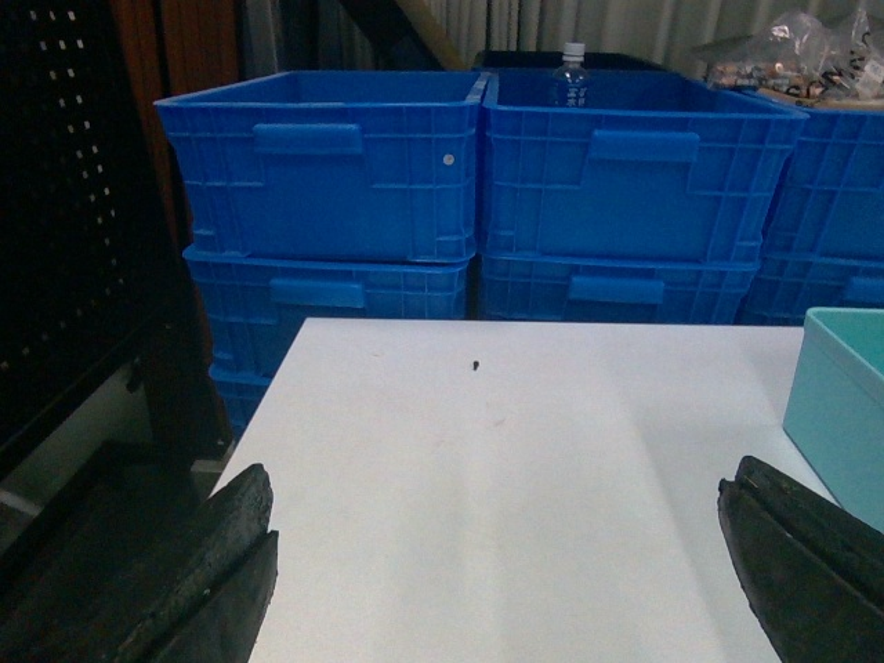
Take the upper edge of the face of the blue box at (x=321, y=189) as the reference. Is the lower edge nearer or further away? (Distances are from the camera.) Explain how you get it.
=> Normal (right, down, forward): x=-0.10, y=0.52, z=-0.85
Result: further away
